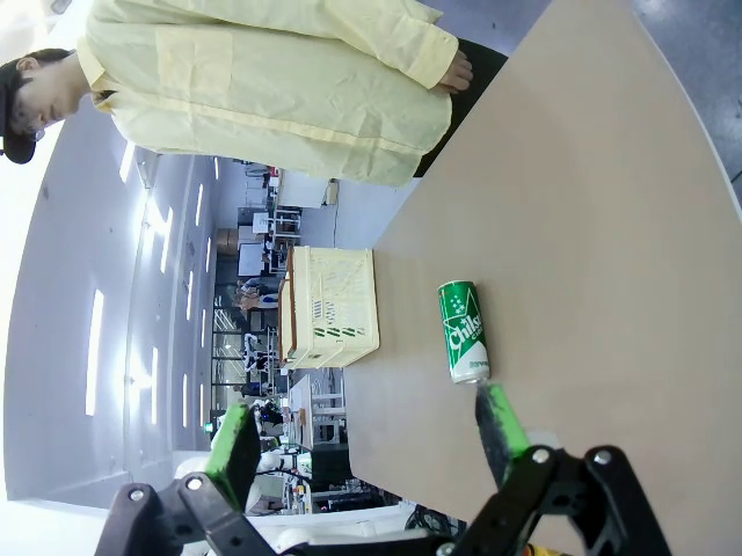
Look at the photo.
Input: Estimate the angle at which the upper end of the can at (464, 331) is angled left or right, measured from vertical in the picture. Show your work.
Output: Ends: upper (453, 281); lower (474, 382)
Result: 12° left
